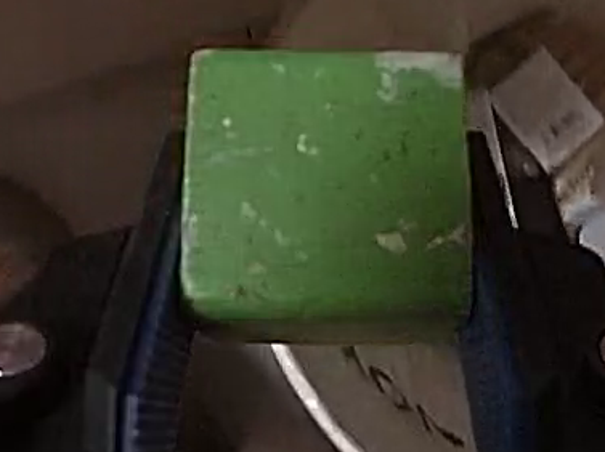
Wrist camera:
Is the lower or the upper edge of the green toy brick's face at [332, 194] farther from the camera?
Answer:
Upper.
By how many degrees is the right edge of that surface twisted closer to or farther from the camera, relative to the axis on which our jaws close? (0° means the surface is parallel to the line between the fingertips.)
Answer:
2 degrees farther.
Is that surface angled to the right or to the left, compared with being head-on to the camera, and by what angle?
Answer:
3 degrees right.
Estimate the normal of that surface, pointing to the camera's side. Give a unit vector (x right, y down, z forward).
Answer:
[0.01, -0.22, -0.98]
